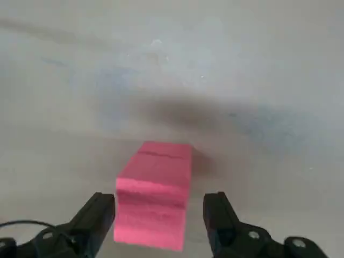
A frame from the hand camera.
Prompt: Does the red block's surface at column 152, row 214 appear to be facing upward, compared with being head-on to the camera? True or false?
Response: false

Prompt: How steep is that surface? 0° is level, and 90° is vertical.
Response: 4°

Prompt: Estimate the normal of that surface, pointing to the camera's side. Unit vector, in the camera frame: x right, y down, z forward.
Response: (-0.05, 0.14, -0.99)

